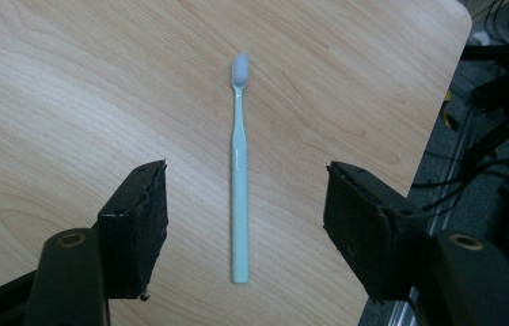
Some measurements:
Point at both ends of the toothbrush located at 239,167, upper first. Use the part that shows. 238,53 and 240,283
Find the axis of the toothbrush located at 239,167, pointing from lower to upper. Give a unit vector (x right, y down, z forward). [-0.02, -0.97, 0.25]
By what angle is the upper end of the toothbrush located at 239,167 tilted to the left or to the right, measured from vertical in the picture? 1° to the left.
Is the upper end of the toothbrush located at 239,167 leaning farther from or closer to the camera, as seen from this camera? Farther from the camera.
